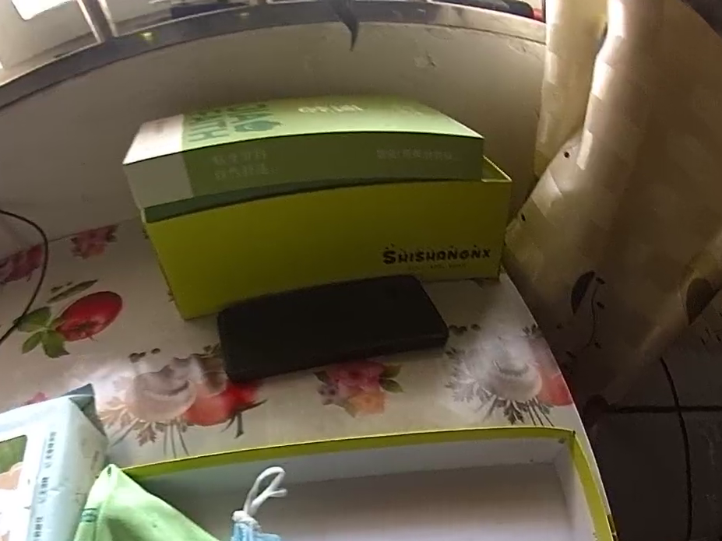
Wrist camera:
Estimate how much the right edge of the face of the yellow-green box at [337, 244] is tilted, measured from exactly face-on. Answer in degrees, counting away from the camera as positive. 15
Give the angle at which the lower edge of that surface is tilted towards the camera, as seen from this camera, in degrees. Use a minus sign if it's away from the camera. -32
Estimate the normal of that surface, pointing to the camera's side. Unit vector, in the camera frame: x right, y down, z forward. x=0.25, y=0.57, z=-0.78
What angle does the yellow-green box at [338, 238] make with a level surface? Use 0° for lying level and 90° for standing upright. 0°
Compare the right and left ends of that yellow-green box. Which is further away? The right end
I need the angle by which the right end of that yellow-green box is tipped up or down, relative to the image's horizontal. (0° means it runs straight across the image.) 8° up
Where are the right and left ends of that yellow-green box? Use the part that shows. [518, 226] and [160, 277]
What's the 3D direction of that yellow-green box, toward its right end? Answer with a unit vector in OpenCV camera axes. x=0.97, y=-0.17, z=0.19
